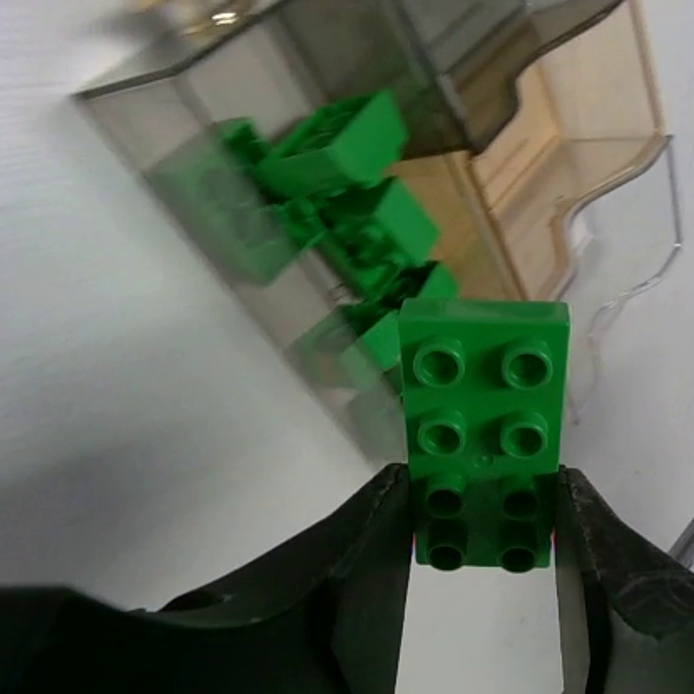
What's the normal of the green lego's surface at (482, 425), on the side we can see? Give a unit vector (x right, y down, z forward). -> (-0.21, 0.44, -0.88)
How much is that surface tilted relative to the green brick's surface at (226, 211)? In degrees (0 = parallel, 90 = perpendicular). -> 45 deg
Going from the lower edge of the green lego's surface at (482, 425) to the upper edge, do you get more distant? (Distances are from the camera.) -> no
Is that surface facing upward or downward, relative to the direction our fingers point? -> up
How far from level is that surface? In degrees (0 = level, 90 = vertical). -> 55 deg
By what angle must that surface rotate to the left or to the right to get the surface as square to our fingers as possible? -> turn it left by 1 deg
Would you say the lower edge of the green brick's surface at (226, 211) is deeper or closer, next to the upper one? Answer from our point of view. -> deeper
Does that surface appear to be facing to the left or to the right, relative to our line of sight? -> left
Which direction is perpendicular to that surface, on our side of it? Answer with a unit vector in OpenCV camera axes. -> (-0.64, 0.71, -0.31)
